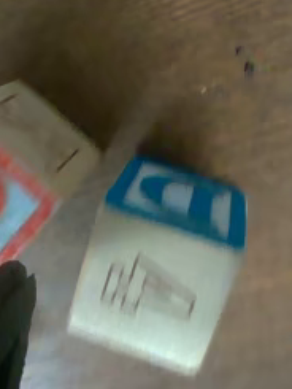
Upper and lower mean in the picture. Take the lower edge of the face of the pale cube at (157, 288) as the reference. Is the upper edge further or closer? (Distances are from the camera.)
closer
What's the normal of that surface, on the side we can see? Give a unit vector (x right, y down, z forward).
x=-0.16, y=0.34, z=-0.93
